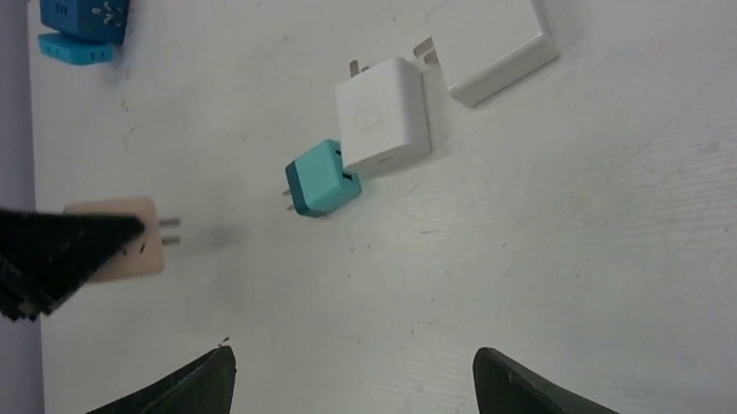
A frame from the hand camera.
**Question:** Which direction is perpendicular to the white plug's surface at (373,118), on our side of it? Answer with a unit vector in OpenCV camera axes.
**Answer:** [-0.60, -0.12, -0.79]

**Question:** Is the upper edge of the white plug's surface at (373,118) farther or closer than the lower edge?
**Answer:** Farther

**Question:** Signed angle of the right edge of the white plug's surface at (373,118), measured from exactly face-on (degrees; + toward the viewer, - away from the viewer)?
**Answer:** 38

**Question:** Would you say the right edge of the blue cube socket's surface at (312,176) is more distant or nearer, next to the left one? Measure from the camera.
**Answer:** Nearer

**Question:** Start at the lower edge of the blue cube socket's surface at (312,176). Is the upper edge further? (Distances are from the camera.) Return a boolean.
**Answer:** True

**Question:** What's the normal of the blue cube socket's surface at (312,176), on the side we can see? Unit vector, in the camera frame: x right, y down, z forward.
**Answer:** [-0.57, -0.13, -0.81]

